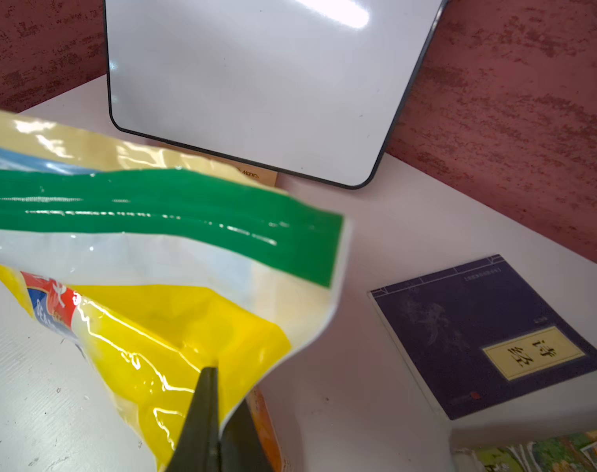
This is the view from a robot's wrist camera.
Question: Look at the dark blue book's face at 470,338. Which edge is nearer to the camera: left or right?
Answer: The left edge

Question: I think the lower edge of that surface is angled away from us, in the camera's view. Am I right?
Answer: No

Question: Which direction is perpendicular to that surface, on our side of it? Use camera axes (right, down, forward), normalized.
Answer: [0.18, -0.60, -0.78]

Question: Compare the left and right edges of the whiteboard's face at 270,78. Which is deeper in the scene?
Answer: The left edge

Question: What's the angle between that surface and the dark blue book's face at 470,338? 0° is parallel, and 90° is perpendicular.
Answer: 66 deg

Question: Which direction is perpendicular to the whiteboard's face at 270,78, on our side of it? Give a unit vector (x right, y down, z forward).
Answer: [-0.09, 0.45, -0.89]

